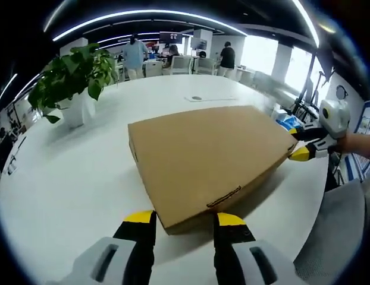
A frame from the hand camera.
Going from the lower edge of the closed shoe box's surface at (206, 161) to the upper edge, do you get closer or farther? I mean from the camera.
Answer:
Farther
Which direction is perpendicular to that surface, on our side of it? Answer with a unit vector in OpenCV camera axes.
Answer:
x=0.06, y=-0.75, z=-0.66
